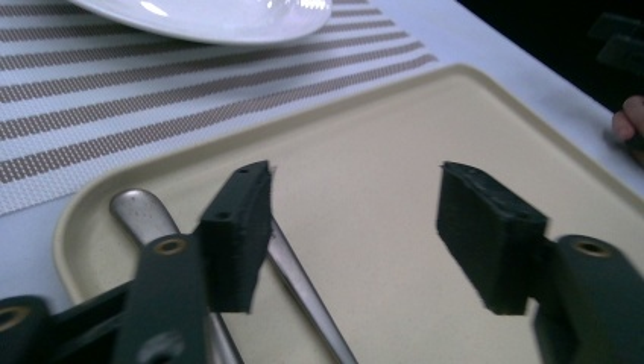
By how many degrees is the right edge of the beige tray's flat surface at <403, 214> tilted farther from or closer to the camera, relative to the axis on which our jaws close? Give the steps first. Normal (right, down, forward): (0.34, -0.59, -0.73)
Line between the fingertips: (1.00, 0.00, 0.00)
Result: Farther by 20 degrees.
